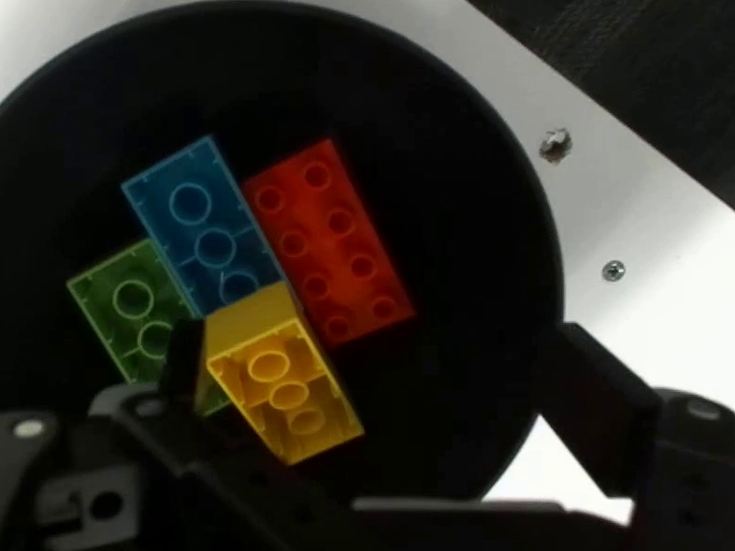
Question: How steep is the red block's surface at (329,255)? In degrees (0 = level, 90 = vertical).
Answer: 4°

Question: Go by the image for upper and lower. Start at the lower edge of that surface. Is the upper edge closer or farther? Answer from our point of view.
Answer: Closer

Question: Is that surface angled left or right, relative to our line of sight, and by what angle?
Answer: 2° right

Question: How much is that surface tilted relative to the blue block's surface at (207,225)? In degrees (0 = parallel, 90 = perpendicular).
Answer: 7°

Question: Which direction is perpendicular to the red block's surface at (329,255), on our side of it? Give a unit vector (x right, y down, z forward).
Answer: x=0.08, y=0.28, z=-0.95

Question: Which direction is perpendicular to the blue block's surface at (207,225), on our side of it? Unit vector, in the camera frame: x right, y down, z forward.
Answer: x=0.05, y=0.17, z=-0.98

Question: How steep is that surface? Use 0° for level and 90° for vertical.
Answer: 9°

